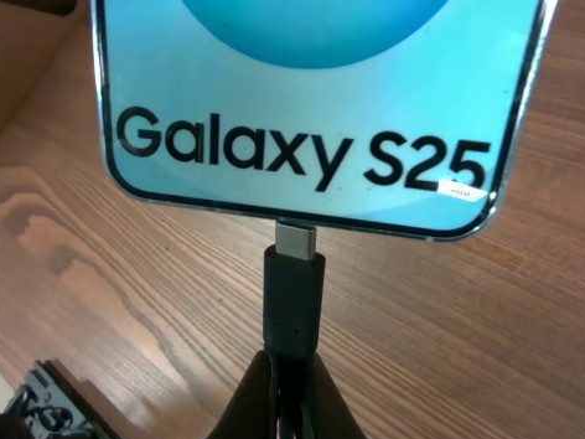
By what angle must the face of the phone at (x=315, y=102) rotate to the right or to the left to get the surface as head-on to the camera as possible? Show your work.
Normal (right, down, forward): (-0.16, 0.27, -0.95)
Result: Turn it 6° to the right

